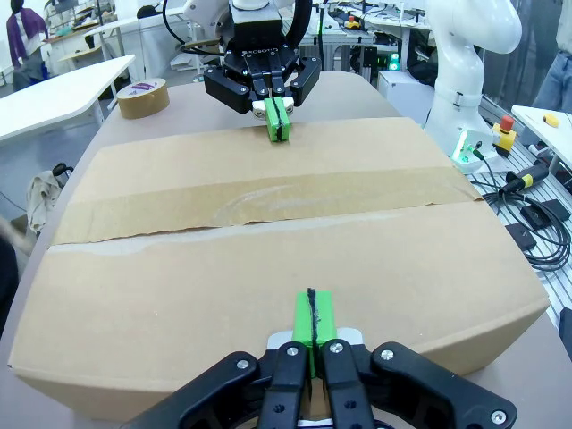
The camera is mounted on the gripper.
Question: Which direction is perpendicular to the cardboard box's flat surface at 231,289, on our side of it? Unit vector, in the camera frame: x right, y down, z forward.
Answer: x=-0.02, y=-0.77, z=-0.63

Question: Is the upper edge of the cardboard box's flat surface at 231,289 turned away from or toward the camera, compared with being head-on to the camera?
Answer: away

